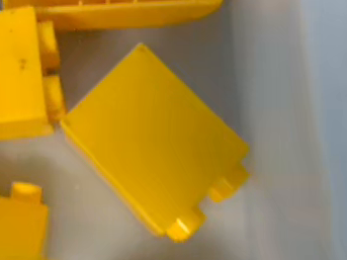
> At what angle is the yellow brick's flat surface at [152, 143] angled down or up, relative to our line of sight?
up by 4 degrees
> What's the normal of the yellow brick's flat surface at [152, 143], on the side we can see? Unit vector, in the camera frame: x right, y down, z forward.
[0.00, -0.08, -1.00]
